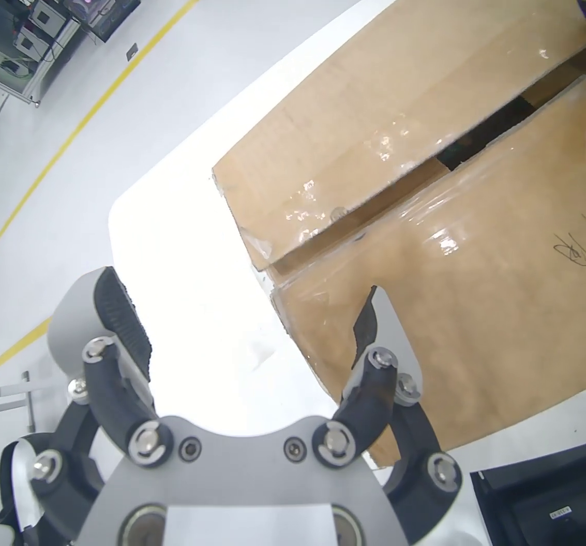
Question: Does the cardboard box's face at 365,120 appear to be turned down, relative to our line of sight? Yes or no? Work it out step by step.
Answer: Normal (right, down, forward): [-0.34, -0.13, -0.93]
Result: no

